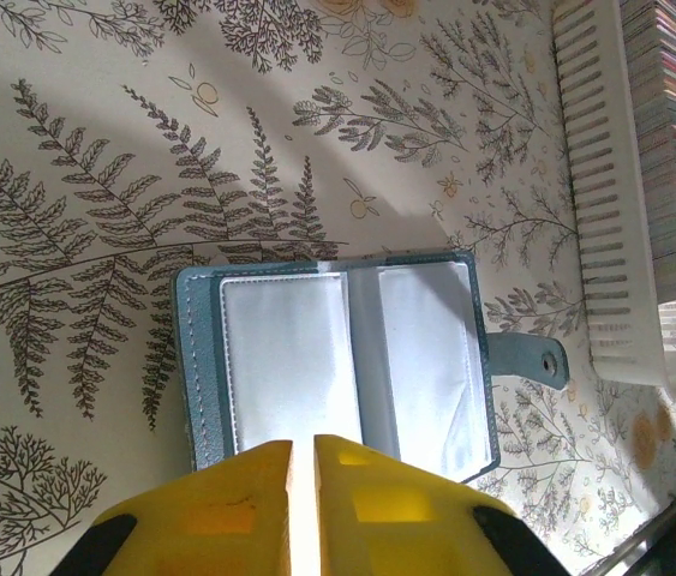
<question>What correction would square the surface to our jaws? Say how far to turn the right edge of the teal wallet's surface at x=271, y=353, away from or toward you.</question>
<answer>Turn it toward me by 41°.</answer>
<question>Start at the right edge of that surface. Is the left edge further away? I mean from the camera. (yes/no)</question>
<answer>No.</answer>
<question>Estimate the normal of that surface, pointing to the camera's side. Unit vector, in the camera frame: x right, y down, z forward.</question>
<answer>[0.71, -0.06, -0.70]</answer>
